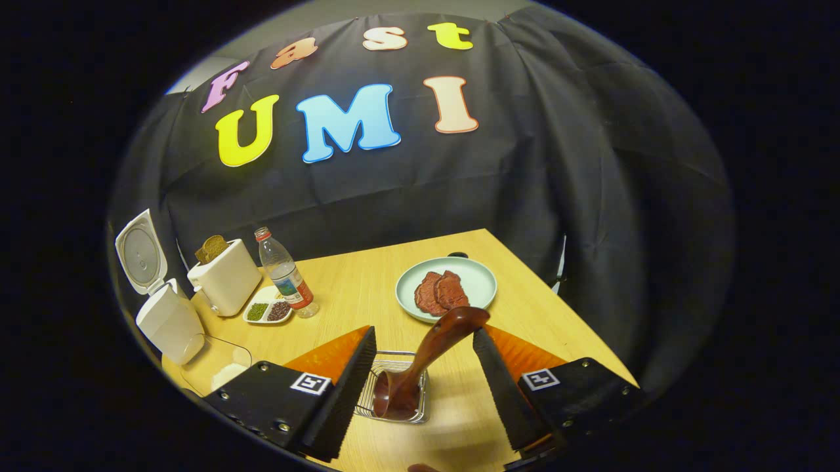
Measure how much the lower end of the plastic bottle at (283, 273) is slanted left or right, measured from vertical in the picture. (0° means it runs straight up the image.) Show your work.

Ends: lower (312, 315); upper (260, 228)
Result: 31° right.

